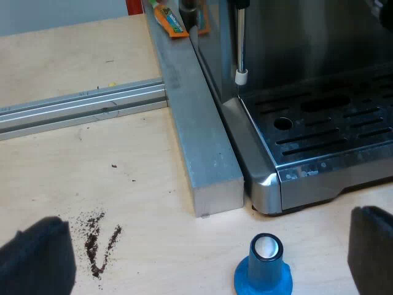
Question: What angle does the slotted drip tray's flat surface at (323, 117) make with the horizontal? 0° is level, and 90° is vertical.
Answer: 1 degree

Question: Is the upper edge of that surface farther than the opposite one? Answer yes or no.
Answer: Yes

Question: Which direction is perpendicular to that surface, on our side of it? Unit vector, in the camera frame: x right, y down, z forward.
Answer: x=-0.07, y=-0.69, z=-0.72

